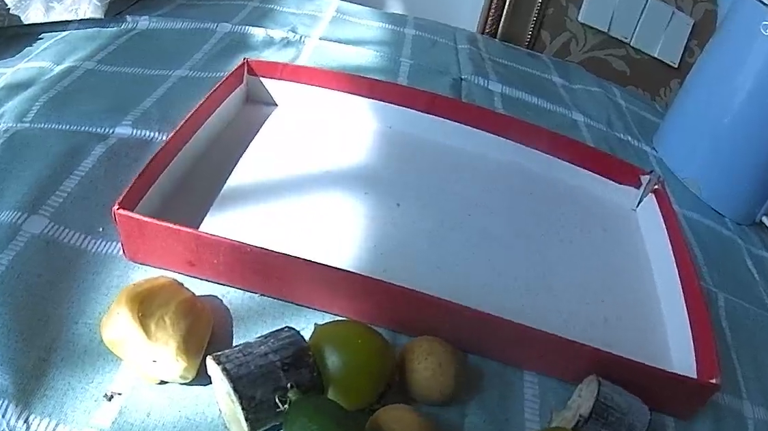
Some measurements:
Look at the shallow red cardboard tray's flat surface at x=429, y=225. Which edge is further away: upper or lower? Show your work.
Normal (right, down, forward): x=0.21, y=-0.74, z=-0.64
Result: Upper
